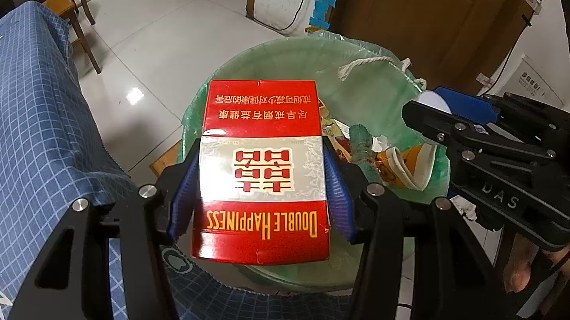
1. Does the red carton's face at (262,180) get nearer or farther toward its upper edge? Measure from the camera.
farther
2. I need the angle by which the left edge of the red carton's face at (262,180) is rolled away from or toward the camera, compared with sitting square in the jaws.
away by 1°
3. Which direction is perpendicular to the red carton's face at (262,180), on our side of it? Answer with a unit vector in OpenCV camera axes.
x=0.08, y=-0.32, z=-0.94
